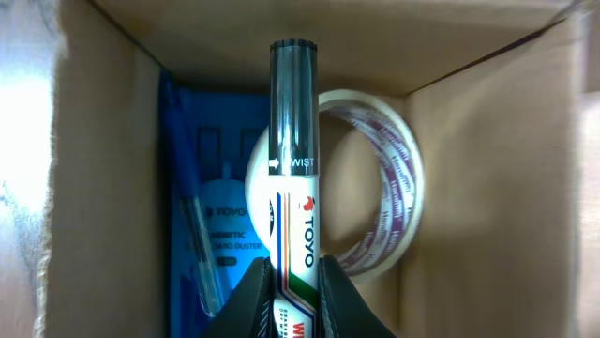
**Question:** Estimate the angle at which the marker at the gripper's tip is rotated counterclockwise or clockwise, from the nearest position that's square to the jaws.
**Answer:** 1 deg counterclockwise

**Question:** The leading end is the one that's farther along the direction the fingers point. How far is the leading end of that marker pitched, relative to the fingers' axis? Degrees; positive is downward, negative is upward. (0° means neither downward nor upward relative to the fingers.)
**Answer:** -63

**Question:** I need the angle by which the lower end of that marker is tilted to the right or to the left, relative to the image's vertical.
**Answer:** 0 deg

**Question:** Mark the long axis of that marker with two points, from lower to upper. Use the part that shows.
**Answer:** (295, 337) and (294, 39)

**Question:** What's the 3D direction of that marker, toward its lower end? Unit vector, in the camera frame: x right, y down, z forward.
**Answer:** x=0.00, y=1.00, z=-0.03

